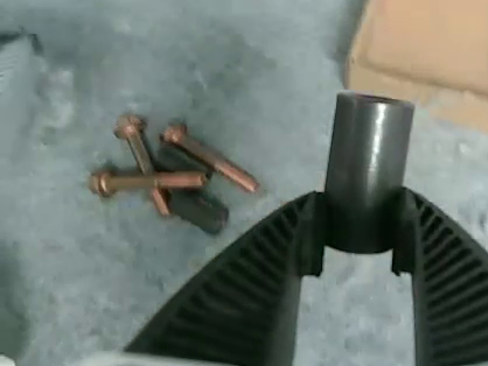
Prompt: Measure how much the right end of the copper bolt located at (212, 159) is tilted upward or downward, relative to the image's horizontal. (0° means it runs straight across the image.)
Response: 33° down.

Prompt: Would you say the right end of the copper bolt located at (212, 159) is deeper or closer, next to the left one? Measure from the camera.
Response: Closer.

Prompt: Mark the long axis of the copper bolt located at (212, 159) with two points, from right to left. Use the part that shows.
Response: (257, 188) and (166, 129)

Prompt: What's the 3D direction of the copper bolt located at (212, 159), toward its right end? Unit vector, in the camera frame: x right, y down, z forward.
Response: (0.80, 0.55, -0.26)

